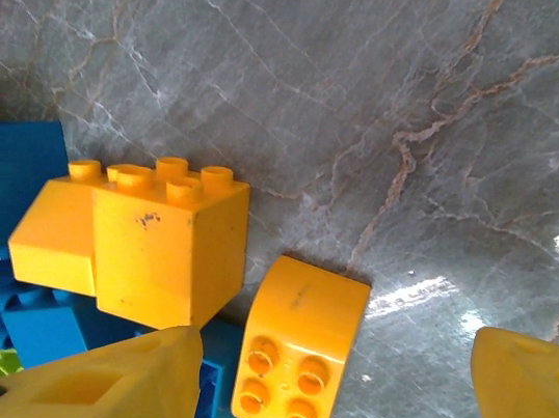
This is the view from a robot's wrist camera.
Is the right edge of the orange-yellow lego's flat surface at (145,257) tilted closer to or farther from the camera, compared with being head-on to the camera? Closer
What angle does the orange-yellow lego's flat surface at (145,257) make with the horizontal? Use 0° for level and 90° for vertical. 1 deg
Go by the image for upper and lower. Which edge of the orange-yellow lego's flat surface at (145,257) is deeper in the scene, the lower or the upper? Lower
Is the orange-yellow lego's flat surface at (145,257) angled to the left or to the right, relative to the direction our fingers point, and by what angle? Left by 15 deg
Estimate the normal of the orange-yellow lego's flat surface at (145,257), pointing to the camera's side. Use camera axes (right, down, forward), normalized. x=-0.37, y=0.28, z=-0.88
